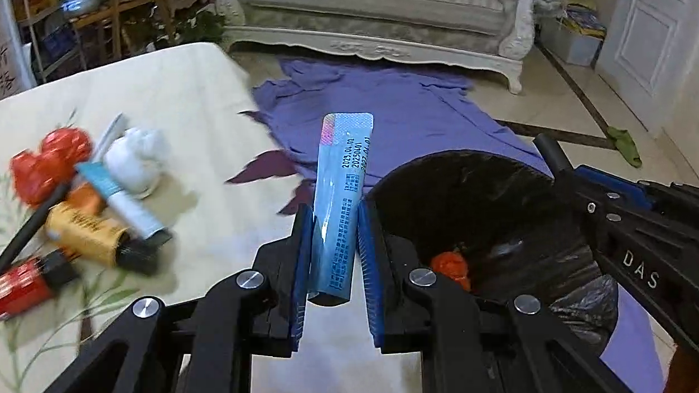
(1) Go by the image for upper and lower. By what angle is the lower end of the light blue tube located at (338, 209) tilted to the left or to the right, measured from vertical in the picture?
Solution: left by 6°
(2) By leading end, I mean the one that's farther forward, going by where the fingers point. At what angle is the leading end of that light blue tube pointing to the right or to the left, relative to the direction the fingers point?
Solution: right by 7°
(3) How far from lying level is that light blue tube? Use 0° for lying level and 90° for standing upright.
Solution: 11°
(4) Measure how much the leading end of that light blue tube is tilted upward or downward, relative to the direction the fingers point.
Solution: up by 33°
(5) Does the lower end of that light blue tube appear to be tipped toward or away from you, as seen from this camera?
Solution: toward
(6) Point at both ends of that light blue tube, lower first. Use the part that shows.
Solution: (328, 306) and (348, 111)
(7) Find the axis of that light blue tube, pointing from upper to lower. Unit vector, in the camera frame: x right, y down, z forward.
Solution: [-0.07, 0.86, -0.51]
